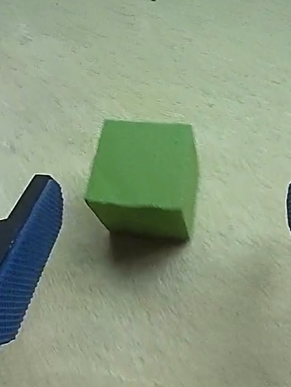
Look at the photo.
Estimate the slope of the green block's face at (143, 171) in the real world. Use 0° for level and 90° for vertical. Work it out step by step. Normal (right, down, forward): x=-0.08, y=-0.33, z=-0.94
Up: x=-0.16, y=-0.39, z=-0.91
Result: 6 degrees.
